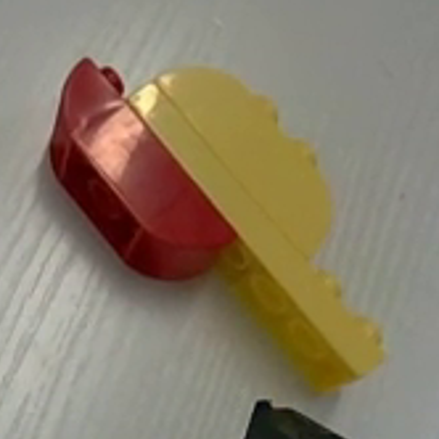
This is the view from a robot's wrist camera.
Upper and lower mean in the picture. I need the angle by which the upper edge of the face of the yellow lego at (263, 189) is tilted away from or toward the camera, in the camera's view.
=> 21° away
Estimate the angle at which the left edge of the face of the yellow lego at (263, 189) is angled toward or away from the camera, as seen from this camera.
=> 22° toward
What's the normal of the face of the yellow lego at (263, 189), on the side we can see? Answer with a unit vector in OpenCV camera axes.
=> [0.33, -0.31, -0.89]
